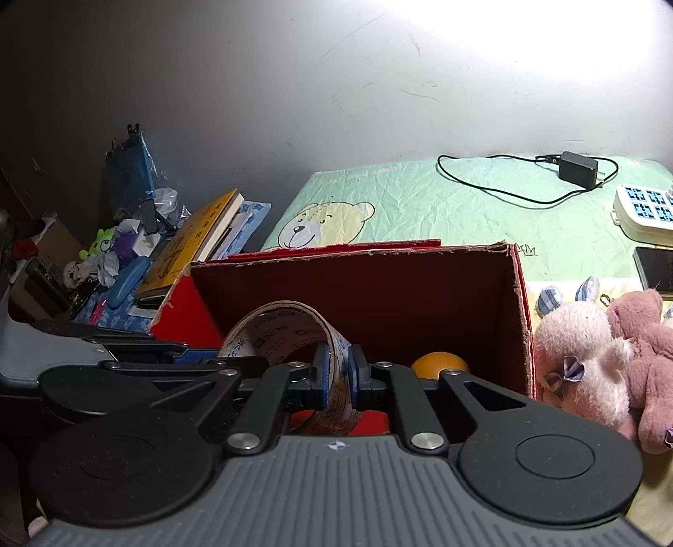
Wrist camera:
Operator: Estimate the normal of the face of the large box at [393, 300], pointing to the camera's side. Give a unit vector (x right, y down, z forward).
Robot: [-0.25, 0.68, -0.69]
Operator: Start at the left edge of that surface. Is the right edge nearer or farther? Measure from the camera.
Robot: Nearer.
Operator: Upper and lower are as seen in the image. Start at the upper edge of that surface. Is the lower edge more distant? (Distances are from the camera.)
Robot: Yes.
